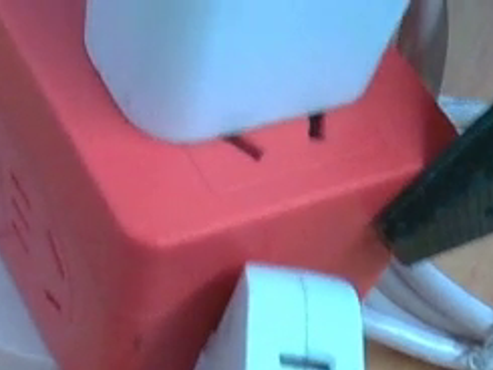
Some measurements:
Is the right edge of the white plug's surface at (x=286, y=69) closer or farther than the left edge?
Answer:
farther
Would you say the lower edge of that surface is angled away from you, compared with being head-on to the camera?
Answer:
yes
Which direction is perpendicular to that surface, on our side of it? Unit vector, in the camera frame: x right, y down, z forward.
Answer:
(0.48, 0.72, -0.51)
